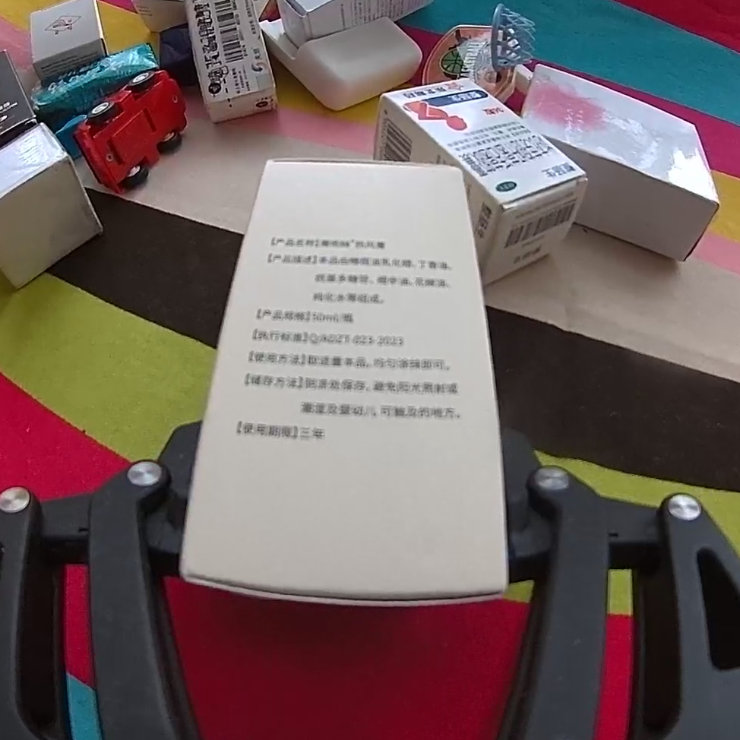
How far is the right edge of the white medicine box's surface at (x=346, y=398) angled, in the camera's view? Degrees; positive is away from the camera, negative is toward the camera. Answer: 0
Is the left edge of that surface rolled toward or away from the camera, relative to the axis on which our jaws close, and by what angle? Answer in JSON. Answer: {"direction": "none", "degrees": 0}
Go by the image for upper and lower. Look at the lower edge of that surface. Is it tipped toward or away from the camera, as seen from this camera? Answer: Toward.
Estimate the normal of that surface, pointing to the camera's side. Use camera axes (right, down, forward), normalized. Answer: [0.04, -0.42, -0.91]
